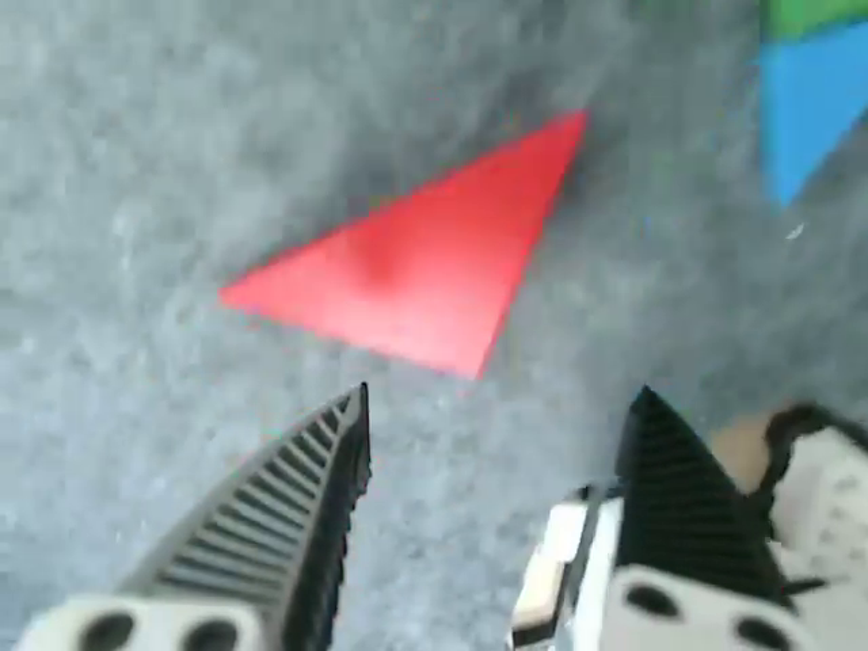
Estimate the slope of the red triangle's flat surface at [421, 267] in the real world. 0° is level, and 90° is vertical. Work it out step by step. Normal (right, down, forward): [-0.05, 0.39, -0.92]
Up: [-0.04, 0.41, -0.91]
Result: 2°.
